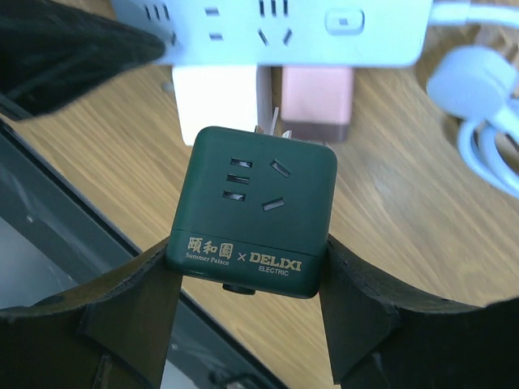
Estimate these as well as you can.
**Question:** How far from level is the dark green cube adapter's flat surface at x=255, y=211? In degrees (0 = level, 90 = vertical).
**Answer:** 44 degrees

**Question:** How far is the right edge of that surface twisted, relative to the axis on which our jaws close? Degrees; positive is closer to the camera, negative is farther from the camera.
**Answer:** -1

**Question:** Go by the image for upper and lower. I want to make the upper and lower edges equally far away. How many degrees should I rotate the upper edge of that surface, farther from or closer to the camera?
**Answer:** Turn it 6 degrees closer to the camera

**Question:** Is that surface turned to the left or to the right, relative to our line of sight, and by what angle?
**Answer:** 0 degrees

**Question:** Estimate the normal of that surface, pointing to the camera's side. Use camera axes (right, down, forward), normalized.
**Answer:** [0.01, -0.16, -0.99]

